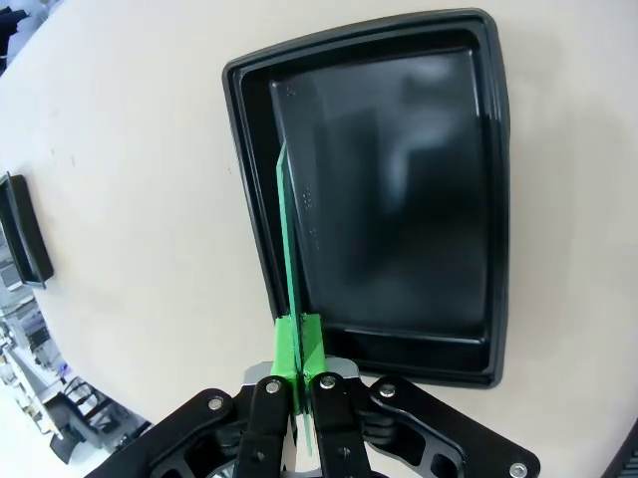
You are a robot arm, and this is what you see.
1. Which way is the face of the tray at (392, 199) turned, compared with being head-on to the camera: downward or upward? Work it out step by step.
Normal (right, down, forward): (-0.43, 0.34, -0.83)
Result: down
